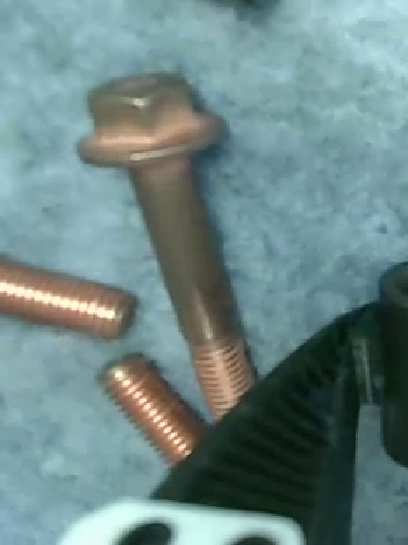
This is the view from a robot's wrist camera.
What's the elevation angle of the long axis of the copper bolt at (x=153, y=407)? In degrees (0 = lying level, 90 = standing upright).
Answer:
2°.
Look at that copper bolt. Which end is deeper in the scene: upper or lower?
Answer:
Lower.
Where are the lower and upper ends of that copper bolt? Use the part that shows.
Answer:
(x=193, y=450) and (x=113, y=362)
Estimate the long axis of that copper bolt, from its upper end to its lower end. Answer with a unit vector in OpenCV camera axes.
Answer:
(0.60, 0.79, 0.15)
